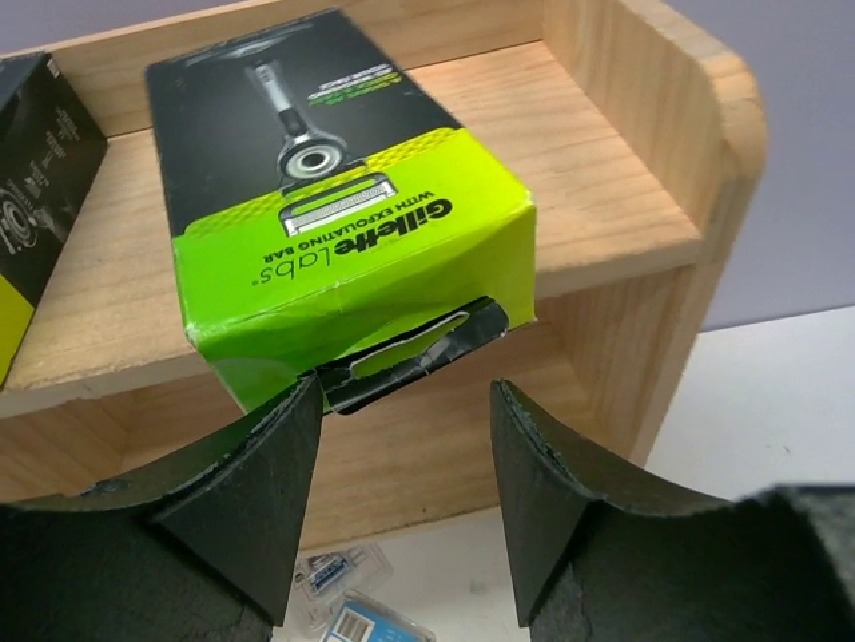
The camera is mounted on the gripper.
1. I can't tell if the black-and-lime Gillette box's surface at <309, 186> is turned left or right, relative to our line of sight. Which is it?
left
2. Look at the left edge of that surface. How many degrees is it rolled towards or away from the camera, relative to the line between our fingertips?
7° away
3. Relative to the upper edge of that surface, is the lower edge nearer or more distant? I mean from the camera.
nearer
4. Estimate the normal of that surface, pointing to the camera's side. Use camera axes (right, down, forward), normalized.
x=-0.13, y=-0.61, z=-0.78
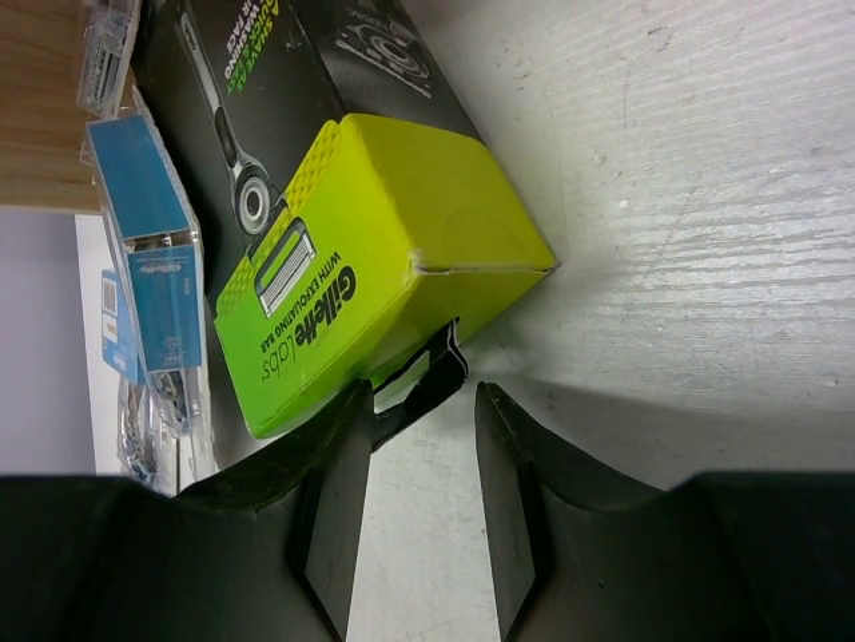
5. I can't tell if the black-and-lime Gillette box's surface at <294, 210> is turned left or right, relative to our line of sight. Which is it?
left
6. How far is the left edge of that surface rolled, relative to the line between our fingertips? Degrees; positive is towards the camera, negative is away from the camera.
-44
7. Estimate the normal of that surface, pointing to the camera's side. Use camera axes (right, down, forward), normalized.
x=-0.69, y=0.08, z=-0.72
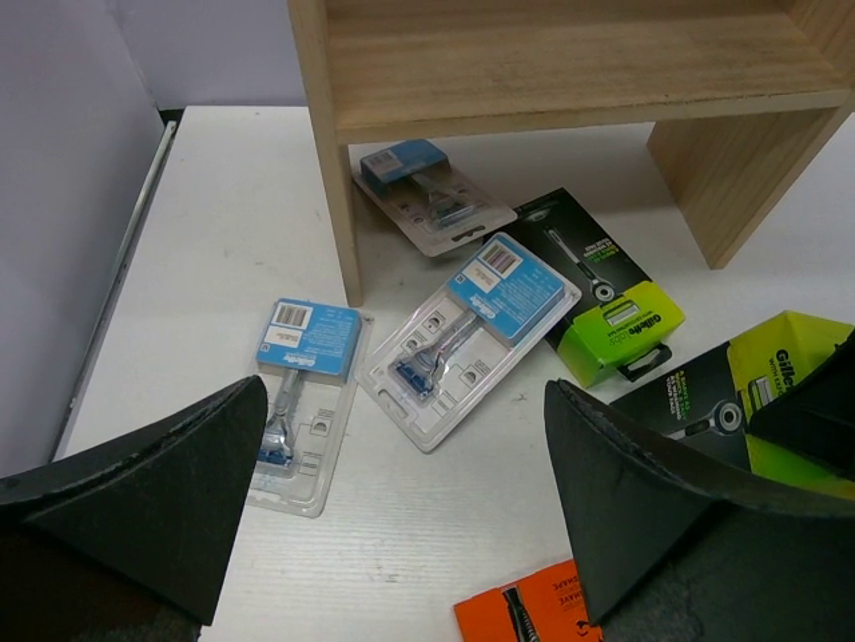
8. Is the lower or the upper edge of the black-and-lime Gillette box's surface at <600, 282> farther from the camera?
upper
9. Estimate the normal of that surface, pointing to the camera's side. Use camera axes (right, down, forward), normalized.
x=0.01, y=-0.50, z=-0.86
